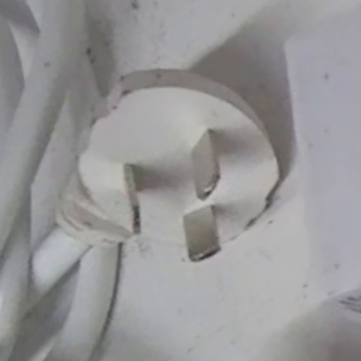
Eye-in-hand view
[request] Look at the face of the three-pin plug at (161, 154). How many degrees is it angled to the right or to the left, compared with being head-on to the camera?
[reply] 2° right.
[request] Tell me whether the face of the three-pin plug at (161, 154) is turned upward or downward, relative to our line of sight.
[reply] Down.
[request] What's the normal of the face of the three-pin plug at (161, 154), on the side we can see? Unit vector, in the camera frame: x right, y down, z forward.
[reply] (0.05, 0.45, -0.89)
